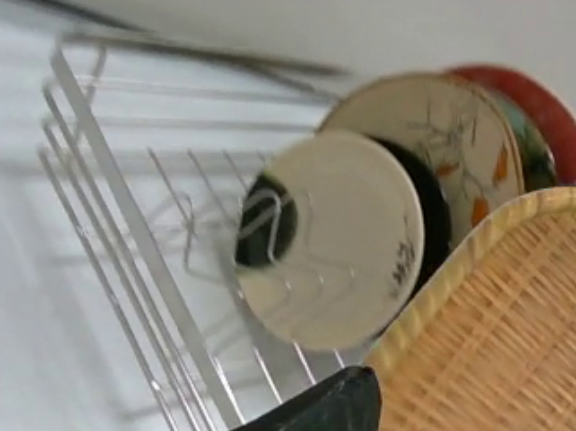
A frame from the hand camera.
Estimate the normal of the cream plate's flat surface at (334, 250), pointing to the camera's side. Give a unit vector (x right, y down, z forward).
[-0.60, -0.17, -0.78]
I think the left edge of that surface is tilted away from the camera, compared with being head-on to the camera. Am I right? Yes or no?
Yes.
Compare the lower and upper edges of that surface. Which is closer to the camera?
The lower edge.
